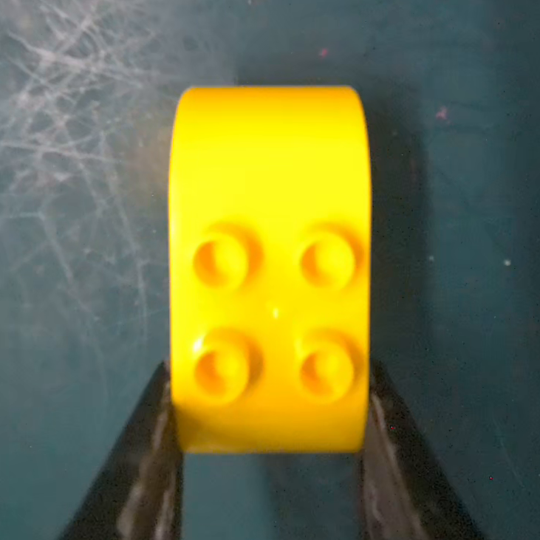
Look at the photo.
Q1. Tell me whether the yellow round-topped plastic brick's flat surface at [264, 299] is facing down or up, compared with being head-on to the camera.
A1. Down.

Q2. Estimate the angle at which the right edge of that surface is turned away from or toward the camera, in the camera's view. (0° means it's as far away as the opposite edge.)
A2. 2° away.

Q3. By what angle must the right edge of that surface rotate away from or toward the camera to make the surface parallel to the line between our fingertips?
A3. Turn it 1° toward the camera.

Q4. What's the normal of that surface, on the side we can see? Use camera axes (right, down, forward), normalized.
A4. (0.04, 0.24, -0.97)

